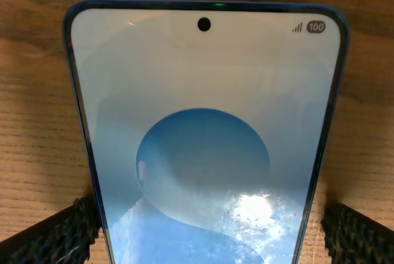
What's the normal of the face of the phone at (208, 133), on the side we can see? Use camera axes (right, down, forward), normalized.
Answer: [-0.08, 0.39, -0.92]
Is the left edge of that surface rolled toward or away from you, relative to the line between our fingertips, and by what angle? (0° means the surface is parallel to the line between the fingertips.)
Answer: away by 1 degree
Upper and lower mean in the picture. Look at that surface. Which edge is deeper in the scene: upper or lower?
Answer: lower
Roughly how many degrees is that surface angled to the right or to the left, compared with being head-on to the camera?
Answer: left by 2 degrees
